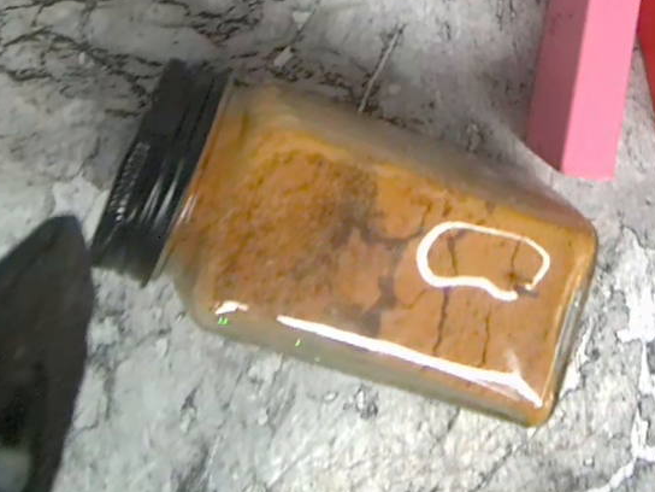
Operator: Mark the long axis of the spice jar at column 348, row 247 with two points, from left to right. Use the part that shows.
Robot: column 127, row 149 and column 576, row 348
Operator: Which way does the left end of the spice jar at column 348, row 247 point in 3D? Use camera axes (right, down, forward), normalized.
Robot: (-0.90, -0.36, -0.23)
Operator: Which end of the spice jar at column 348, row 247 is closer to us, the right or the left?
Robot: Left
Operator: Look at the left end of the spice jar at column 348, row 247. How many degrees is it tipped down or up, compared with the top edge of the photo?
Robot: 24 degrees up
